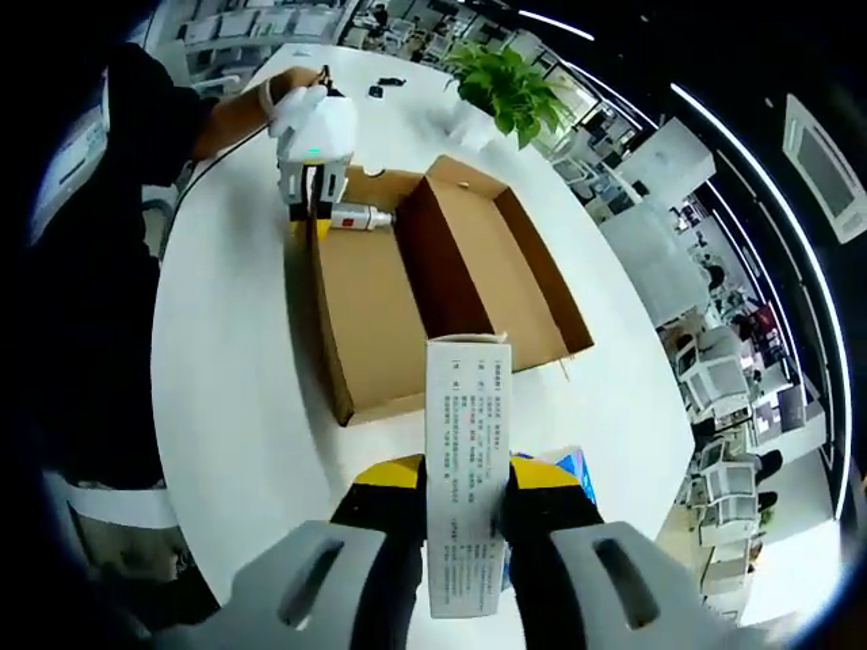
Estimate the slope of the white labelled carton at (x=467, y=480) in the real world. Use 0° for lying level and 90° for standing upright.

17 degrees

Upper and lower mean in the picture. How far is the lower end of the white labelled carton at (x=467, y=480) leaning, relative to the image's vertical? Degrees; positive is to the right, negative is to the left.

-2

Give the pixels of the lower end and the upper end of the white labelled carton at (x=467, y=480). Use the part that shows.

(x=461, y=619) and (x=469, y=335)

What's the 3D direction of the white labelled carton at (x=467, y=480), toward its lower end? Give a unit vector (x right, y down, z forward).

[-0.03, 0.98, -0.20]

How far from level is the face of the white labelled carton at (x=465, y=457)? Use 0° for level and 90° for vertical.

30 degrees

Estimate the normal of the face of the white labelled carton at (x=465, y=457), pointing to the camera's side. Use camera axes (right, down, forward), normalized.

[-0.01, -0.20, -0.98]

